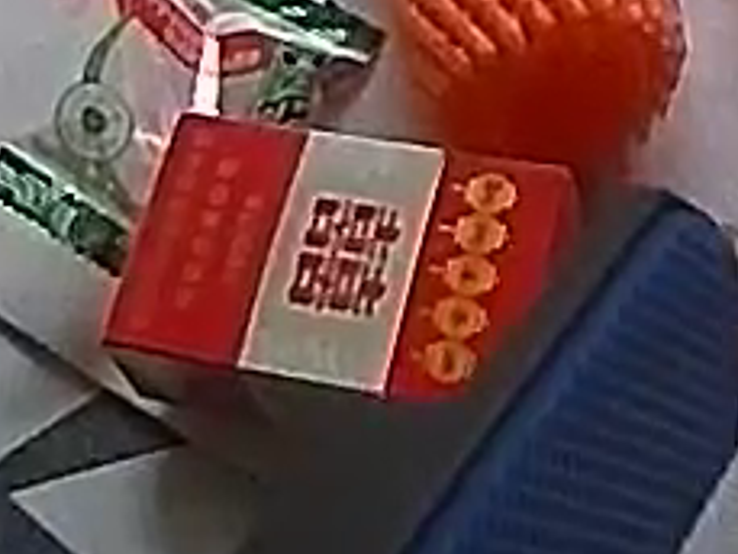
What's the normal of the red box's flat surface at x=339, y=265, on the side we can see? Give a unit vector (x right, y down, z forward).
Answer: (-0.28, -0.52, -0.81)
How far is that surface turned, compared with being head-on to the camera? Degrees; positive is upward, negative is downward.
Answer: 33
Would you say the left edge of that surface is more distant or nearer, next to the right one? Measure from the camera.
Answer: More distant
